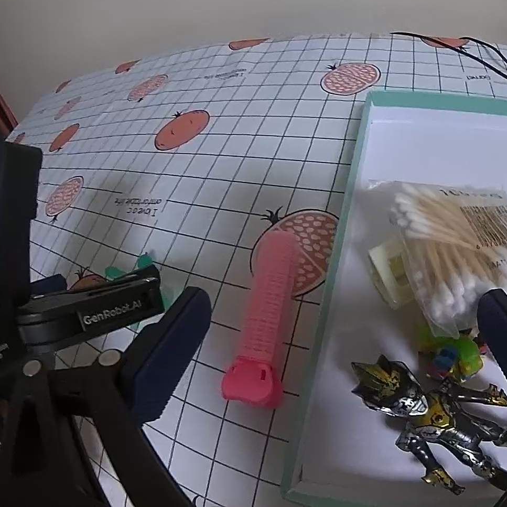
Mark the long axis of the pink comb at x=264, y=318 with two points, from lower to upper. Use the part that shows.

x=249, y=404 and x=283, y=230

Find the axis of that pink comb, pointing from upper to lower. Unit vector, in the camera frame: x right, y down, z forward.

x=-0.24, y=0.85, z=-0.47

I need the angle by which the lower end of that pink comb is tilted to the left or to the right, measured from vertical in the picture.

11° to the left

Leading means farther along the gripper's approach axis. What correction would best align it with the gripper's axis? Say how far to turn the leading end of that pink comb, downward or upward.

turn it 34° downward

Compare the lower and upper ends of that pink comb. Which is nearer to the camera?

the lower end

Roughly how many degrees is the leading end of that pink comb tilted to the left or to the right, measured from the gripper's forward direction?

5° to the right

